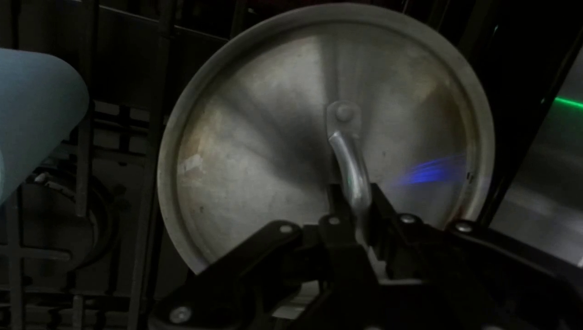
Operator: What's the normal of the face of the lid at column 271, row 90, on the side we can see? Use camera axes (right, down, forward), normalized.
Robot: (0.11, 0.32, -0.94)
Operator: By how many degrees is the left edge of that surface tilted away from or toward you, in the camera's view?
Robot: 3° toward me
